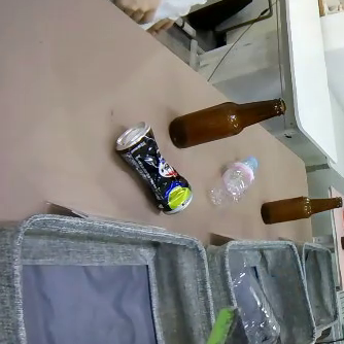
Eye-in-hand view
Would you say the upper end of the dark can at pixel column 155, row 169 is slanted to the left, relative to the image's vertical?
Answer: Yes.
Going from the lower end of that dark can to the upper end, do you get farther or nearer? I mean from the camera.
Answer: Nearer.
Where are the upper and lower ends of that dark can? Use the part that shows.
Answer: column 127, row 130 and column 185, row 208
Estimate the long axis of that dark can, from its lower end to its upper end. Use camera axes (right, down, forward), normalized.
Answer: (-0.51, -0.69, -0.52)
